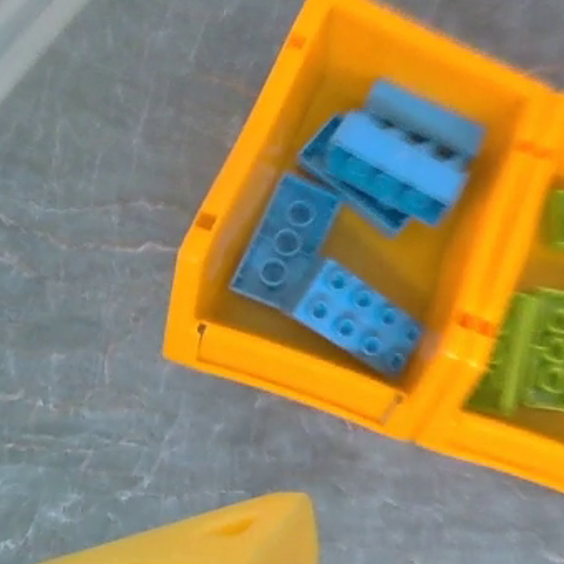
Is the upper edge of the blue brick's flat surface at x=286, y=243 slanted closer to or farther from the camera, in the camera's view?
Farther from the camera

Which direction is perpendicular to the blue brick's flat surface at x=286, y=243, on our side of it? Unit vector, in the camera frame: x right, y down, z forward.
[-0.03, -0.23, -0.97]

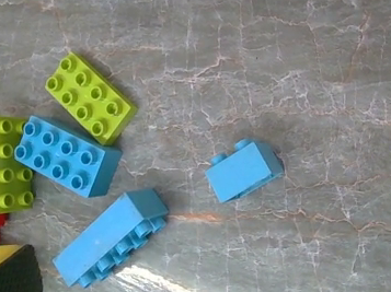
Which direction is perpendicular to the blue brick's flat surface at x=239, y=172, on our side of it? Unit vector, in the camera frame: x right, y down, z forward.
[-0.39, -0.01, -0.92]

